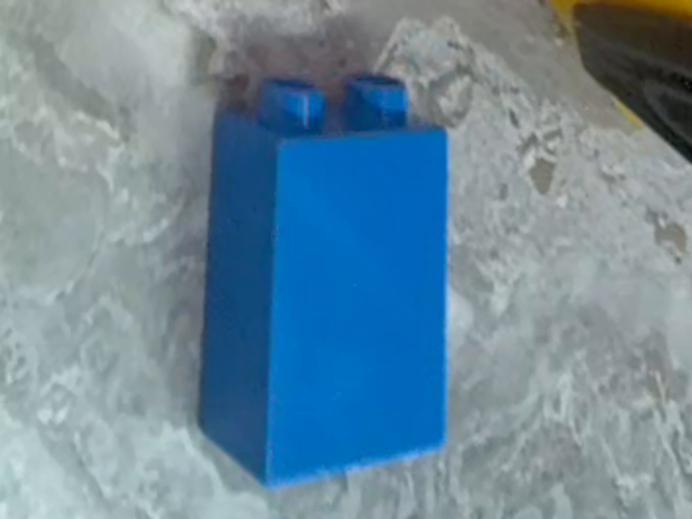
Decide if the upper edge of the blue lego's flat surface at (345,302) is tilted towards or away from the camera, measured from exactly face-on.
towards the camera
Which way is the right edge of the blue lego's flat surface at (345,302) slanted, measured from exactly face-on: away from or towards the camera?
away from the camera
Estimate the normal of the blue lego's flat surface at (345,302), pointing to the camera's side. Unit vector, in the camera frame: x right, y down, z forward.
[0.62, 0.25, -0.74]
